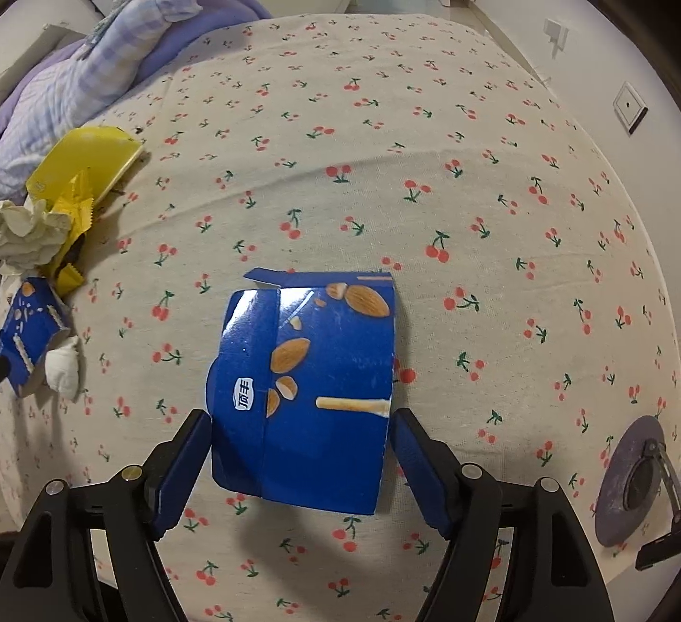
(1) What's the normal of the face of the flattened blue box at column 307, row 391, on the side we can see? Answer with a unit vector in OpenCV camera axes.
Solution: x=-0.12, y=-0.28, z=-0.95
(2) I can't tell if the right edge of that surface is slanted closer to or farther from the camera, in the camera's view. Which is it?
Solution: closer to the camera
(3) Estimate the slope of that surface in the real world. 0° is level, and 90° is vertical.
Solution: 2°
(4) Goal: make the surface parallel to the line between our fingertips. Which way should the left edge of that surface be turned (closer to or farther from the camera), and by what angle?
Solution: turn it 14° closer to the camera
